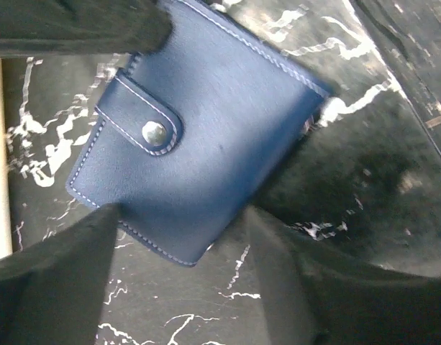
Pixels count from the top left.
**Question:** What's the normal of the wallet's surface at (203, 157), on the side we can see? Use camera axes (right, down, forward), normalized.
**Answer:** x=-0.11, y=0.23, z=-0.97

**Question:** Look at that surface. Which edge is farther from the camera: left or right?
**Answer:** The left edge

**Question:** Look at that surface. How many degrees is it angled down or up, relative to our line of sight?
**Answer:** 11 degrees down

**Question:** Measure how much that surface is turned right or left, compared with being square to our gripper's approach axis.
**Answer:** 15 degrees left

